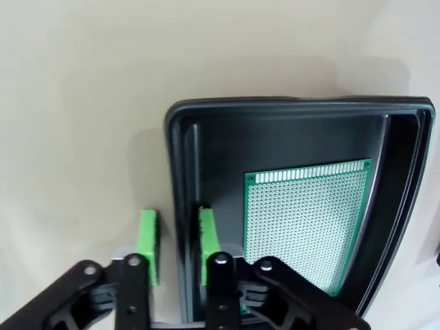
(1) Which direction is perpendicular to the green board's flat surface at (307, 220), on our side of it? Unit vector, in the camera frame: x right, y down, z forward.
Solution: (0.16, 0.41, -0.90)
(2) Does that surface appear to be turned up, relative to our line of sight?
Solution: no
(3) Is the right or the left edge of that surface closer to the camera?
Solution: left
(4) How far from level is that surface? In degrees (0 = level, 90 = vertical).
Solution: 1°
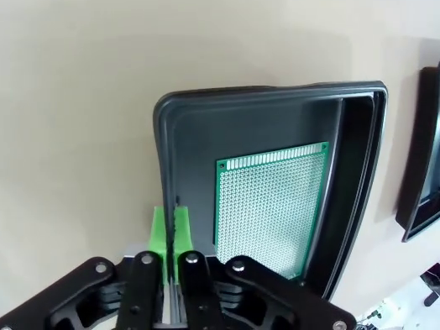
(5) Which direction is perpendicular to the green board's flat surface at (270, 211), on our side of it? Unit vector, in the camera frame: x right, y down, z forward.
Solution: (0.32, 0.43, -0.84)
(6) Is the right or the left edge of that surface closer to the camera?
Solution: left
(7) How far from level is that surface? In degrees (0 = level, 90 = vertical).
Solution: 2°
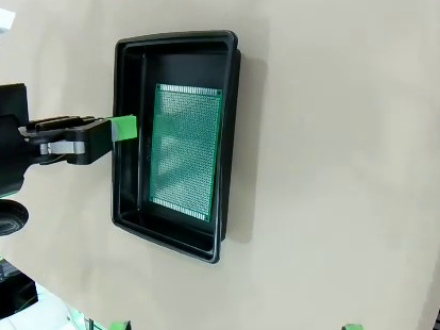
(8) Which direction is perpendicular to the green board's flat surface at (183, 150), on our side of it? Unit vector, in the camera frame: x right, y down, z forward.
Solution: (-0.60, 0.11, -0.79)
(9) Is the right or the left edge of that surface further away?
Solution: left
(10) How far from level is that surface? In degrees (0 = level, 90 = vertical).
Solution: 0°
